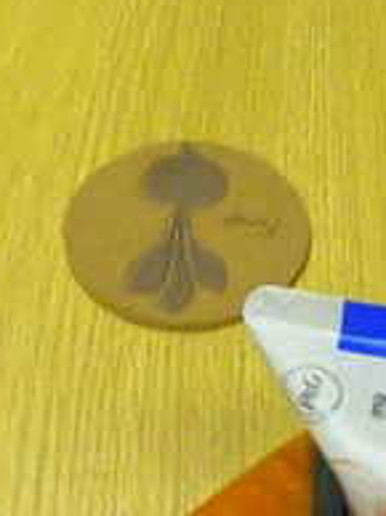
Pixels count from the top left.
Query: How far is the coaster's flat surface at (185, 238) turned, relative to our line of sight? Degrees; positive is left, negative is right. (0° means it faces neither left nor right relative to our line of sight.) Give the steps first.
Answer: Normal (right, down, forward): x=-0.04, y=-0.57, z=-0.82
Result: 3
